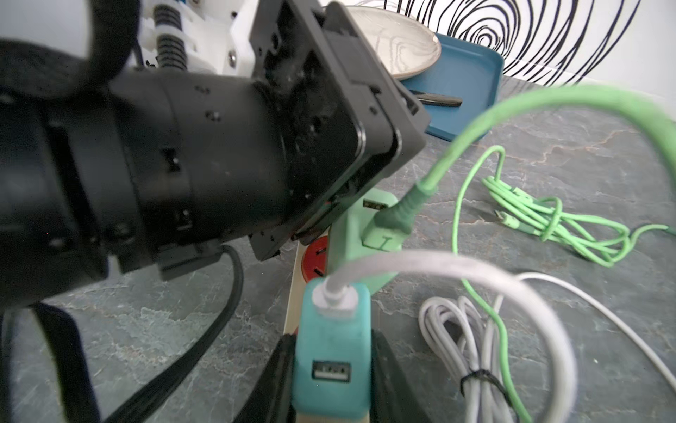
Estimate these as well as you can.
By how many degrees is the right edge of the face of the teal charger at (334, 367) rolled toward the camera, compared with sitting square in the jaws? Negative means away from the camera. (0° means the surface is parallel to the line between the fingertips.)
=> 3
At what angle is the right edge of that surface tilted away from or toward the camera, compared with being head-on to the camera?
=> toward by 2°
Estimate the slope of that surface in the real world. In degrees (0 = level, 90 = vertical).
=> 13°
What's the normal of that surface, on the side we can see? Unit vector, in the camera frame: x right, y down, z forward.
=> [-0.03, -0.38, -0.93]
